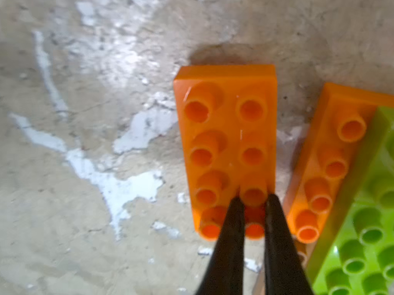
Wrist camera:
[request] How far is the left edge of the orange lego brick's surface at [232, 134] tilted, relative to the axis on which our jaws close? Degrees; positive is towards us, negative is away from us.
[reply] 0
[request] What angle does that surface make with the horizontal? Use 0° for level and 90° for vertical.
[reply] 4°.
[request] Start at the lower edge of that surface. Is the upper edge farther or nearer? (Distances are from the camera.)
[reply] Nearer.
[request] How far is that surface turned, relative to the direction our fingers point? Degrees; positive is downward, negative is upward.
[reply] -7
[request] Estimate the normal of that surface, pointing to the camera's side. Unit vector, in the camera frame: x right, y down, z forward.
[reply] (-0.18, 0.59, -0.79)
